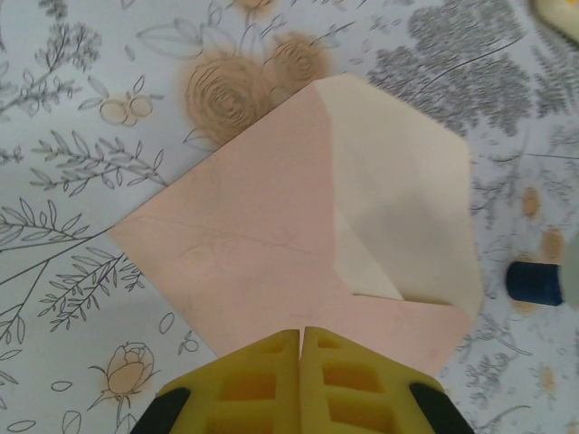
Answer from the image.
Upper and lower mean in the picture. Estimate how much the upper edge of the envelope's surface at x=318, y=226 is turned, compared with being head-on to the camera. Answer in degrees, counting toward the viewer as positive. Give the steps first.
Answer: Normal (right, down, forward): x=0.40, y=-0.03, z=-0.92
Result: -1
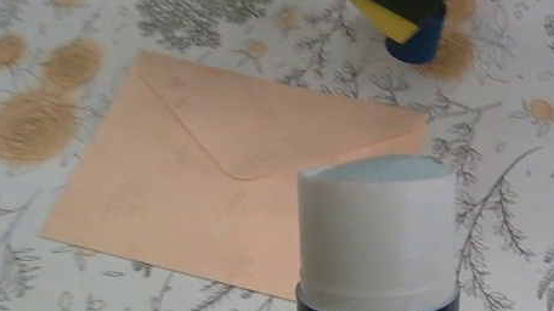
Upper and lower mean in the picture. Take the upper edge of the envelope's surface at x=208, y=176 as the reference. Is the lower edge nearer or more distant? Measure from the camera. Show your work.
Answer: Normal (right, down, forward): x=-0.13, y=-0.52, z=-0.85
Result: nearer
